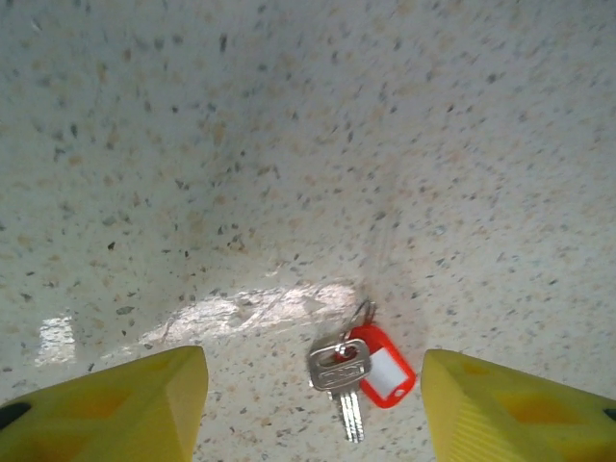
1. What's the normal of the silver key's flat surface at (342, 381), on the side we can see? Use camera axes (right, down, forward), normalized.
x=0.28, y=0.32, z=-0.90
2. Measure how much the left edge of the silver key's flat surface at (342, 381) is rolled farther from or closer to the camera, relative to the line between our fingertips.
Closer by 18°.
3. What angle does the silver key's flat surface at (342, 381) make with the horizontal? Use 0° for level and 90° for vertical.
9°.
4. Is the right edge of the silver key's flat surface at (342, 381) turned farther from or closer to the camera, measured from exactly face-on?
Farther.
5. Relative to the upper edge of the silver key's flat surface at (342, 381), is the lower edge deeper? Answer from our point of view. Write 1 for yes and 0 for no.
1
